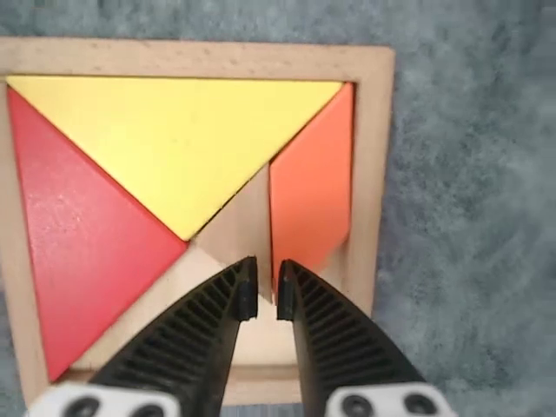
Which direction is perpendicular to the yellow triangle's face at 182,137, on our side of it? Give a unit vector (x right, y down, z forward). (0.03, 0.21, -0.98)
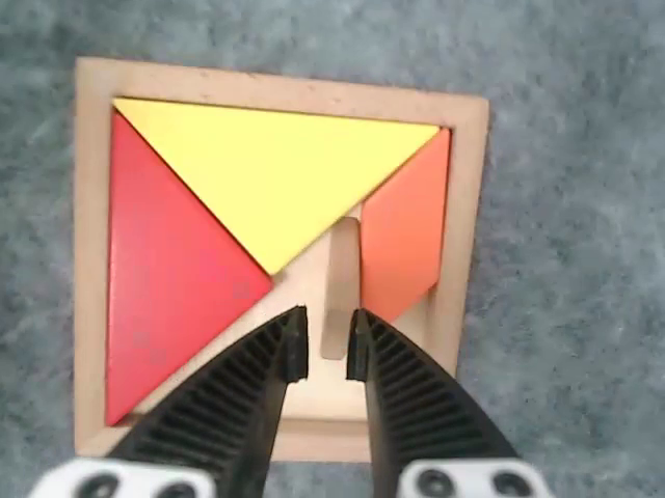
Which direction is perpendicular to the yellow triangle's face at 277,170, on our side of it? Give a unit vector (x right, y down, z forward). (0.06, 0.11, -0.99)
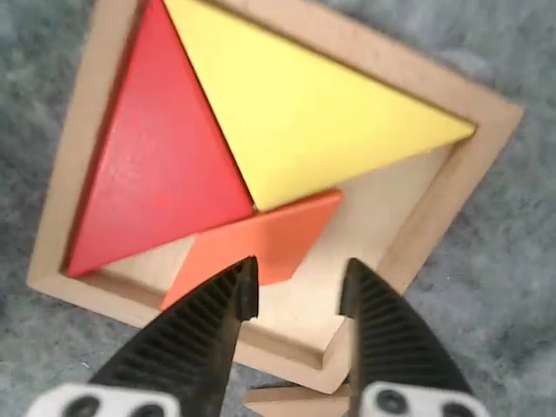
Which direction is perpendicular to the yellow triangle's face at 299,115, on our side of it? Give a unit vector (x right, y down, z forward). (-0.05, 0.34, -0.94)
